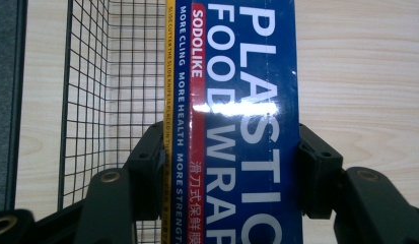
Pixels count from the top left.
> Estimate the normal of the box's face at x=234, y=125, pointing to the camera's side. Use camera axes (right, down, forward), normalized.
(0.13, -0.14, -0.98)
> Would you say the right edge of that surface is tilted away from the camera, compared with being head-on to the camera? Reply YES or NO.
YES
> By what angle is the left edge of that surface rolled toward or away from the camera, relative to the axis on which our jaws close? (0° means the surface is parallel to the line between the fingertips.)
toward by 6°
